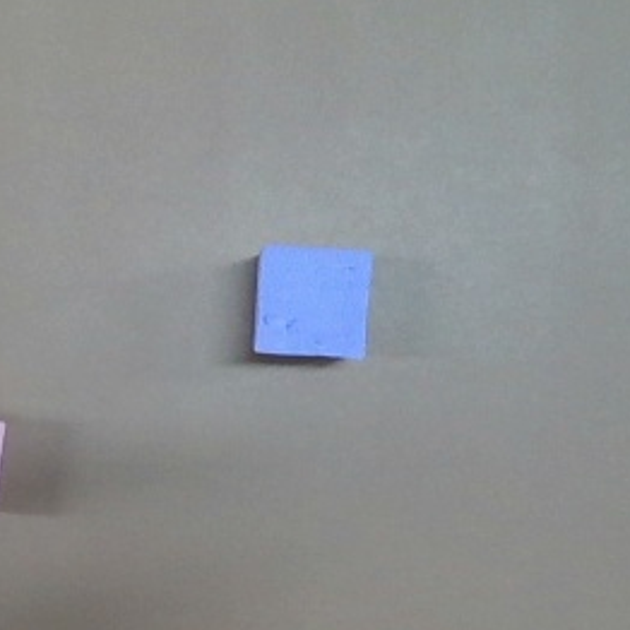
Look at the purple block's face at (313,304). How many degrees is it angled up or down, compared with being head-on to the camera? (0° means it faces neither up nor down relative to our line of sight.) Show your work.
Normal (right, down, forward): (0.09, -0.01, -1.00)
Result: 1° up

